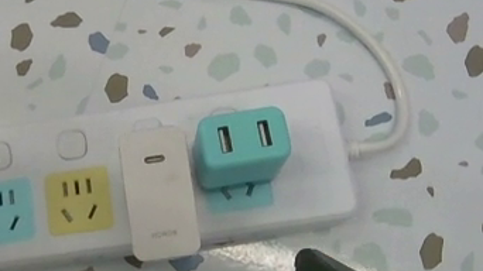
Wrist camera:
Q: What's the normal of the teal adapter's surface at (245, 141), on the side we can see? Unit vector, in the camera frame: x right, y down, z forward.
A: (0.12, -0.35, -0.93)
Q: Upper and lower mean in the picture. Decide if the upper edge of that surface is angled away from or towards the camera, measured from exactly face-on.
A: Away
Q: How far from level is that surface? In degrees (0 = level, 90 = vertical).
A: 2 deg
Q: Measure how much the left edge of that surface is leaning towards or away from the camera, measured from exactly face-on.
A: Towards by 8 deg
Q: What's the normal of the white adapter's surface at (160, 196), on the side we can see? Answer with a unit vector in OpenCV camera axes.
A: (0.13, -0.19, -0.97)
